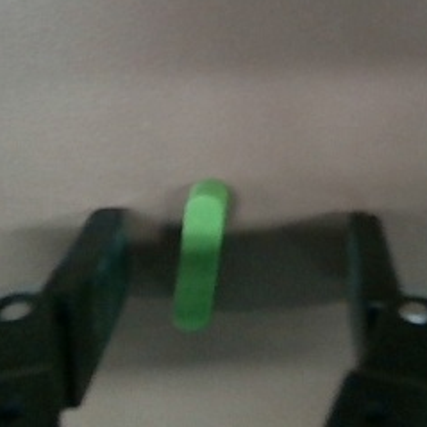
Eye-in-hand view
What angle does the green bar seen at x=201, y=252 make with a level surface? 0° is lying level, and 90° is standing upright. 0 deg
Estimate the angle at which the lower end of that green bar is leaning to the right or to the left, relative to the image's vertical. 8 deg to the left
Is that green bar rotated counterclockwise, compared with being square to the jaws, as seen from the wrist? no
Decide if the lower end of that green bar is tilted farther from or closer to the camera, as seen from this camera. farther from the camera
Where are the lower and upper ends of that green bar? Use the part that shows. x=190, y=330 and x=211, y=179
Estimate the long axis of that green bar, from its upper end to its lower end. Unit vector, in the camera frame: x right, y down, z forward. [-0.12, 0.89, 0.44]
